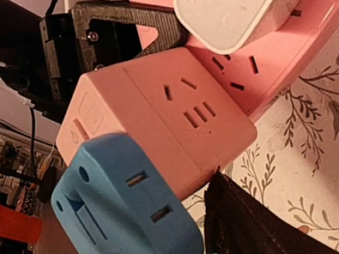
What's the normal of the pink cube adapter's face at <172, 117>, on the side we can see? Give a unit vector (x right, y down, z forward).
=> [0.42, -0.51, -0.75]
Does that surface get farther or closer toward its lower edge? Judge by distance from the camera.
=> closer
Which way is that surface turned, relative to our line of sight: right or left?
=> right
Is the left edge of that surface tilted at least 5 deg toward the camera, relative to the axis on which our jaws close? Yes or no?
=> yes
